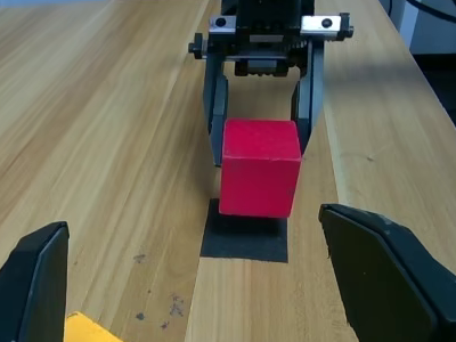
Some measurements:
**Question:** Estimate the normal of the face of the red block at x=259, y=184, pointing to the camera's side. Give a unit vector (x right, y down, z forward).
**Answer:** [-0.04, 0.49, -0.87]

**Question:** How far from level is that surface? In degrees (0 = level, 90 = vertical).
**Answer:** 85°

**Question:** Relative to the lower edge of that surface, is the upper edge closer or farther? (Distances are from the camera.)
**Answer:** Closer

